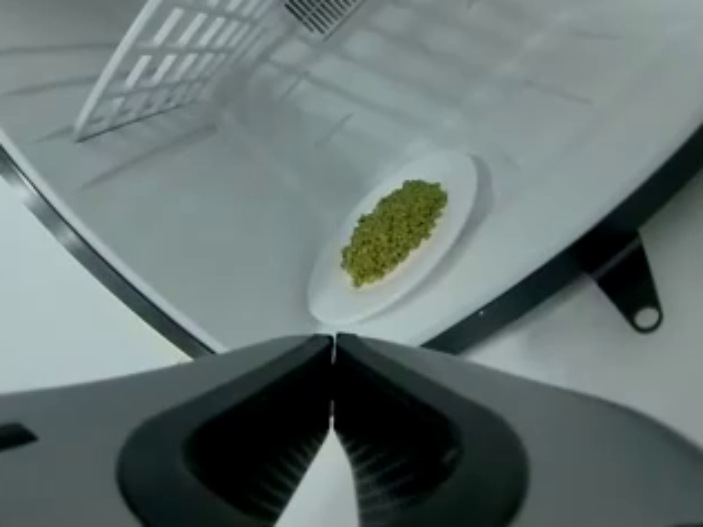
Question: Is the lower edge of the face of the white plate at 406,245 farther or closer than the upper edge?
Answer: closer

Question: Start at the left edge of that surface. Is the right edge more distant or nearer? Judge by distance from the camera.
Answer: nearer

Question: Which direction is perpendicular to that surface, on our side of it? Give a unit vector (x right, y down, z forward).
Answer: [-0.68, -0.57, -0.46]

